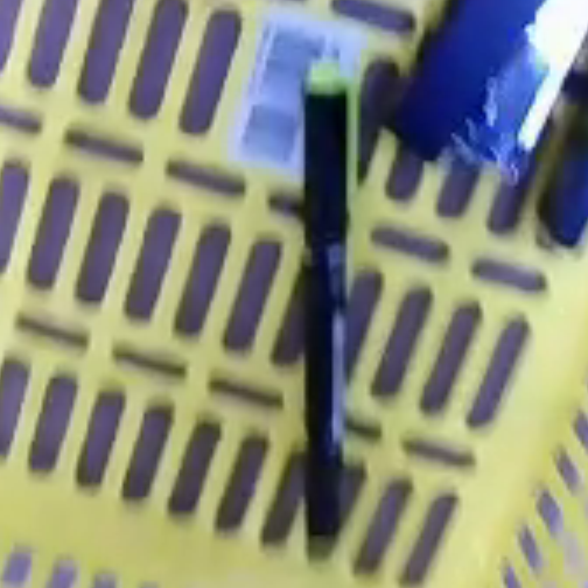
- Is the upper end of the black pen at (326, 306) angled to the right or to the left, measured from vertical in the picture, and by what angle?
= 1° to the right
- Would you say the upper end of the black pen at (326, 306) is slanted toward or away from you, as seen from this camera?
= toward me
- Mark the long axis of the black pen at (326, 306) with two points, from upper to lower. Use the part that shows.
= (329, 64) and (321, 547)
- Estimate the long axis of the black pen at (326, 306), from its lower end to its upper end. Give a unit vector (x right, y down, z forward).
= (0.01, -0.94, -0.33)
